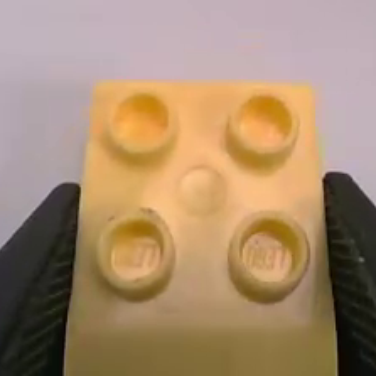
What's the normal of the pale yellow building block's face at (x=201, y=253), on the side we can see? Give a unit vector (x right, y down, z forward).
x=-0.02, y=-0.27, z=-0.96
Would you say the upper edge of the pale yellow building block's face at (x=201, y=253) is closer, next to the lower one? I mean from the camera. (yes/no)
no
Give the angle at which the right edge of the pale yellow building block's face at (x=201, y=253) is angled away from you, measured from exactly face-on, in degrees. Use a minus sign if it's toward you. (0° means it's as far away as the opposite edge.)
0
